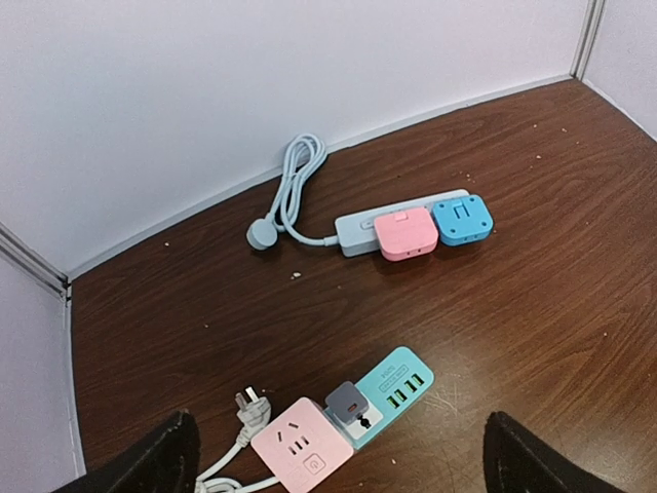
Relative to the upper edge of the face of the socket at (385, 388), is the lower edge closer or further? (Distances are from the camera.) Closer
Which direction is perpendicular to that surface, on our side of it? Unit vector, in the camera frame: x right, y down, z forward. x=-0.14, y=-0.55, z=-0.82
